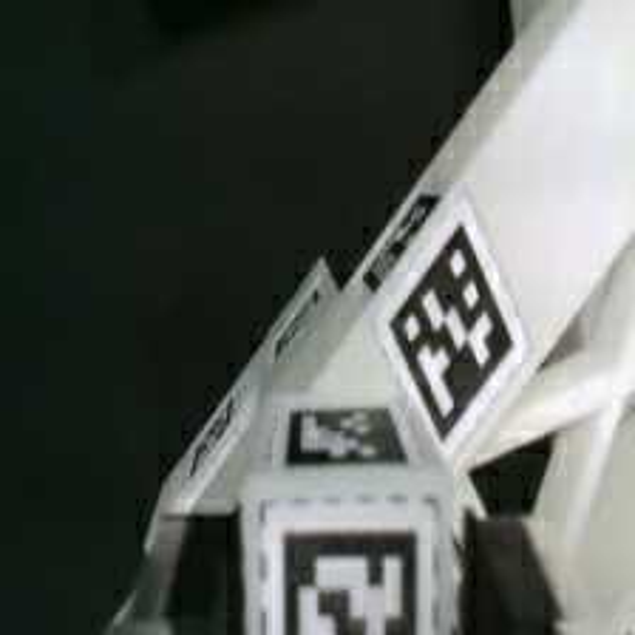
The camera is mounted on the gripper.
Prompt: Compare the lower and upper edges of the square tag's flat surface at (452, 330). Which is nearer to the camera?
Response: The upper edge.

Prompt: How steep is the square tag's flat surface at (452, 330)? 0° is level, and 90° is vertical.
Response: 2 degrees.

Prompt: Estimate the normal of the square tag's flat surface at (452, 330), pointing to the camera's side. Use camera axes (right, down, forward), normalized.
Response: (0.02, 0.15, -0.99)

